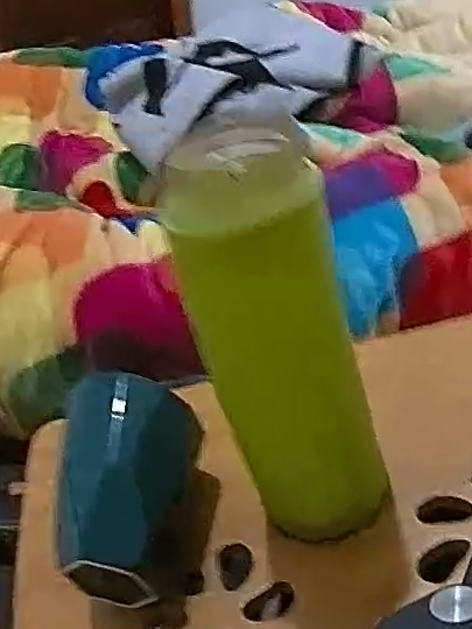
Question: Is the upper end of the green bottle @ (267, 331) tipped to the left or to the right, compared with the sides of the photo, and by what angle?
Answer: Left by 17 degrees.

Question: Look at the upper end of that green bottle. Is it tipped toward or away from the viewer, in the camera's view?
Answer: Toward.

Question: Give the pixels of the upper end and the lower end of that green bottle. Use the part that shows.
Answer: (216, 121) and (340, 534)

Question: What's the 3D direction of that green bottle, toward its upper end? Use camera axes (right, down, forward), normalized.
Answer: [-0.27, -0.81, -0.52]

